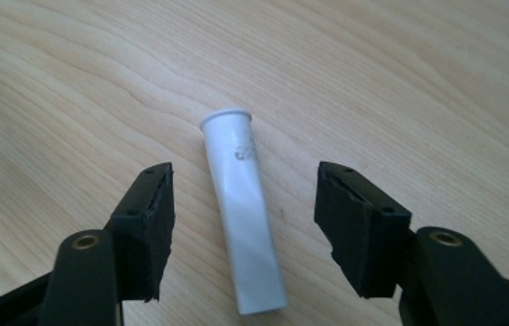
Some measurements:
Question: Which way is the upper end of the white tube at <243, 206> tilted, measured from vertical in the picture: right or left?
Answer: Left.

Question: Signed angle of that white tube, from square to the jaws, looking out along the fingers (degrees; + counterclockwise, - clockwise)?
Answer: 12

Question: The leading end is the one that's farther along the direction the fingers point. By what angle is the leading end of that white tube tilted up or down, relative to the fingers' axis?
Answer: 57 degrees up.

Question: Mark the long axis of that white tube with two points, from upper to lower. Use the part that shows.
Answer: <224, 109> and <263, 312>

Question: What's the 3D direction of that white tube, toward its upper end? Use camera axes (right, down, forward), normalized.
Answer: x=-0.20, y=-0.95, z=0.25

